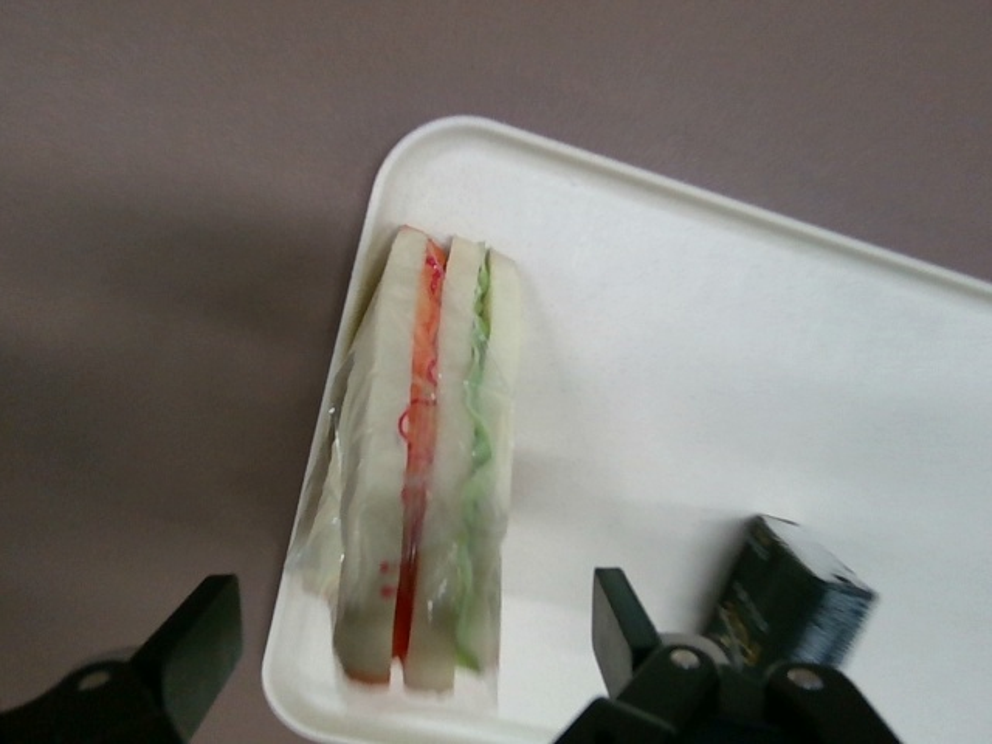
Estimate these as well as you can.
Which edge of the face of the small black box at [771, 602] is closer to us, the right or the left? The right edge
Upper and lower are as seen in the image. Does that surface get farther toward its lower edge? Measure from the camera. No
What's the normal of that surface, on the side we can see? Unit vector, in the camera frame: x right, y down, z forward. x=-0.95, y=-0.28, z=-0.14
